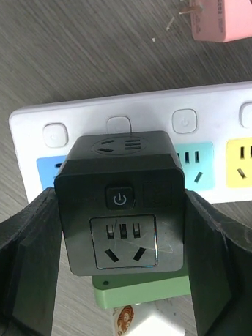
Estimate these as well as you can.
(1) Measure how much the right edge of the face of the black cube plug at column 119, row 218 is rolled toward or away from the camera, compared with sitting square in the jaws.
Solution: 0 degrees
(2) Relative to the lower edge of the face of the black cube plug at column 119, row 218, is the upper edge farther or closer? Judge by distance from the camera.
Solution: Closer
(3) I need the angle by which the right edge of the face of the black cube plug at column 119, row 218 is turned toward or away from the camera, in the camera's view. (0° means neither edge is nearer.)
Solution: Toward by 1 degree
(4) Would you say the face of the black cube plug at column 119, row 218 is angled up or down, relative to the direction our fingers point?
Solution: Up
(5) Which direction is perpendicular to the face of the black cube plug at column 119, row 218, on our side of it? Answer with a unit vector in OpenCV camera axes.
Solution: (0.00, 0.28, -0.96)
